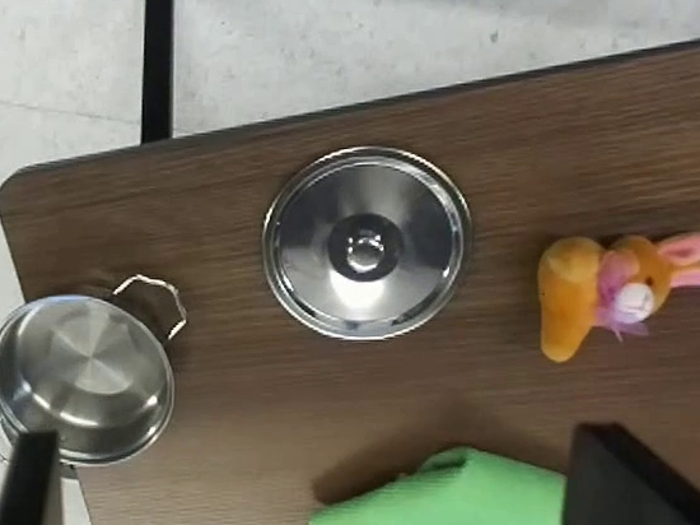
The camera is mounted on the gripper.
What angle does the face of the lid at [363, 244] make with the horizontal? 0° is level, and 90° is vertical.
1 degree
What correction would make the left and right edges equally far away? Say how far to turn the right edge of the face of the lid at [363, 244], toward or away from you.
0 degrees
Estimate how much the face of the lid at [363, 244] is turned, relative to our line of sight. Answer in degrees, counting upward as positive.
-17
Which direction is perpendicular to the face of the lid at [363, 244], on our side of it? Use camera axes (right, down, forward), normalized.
[-0.01, 0.31, -0.95]
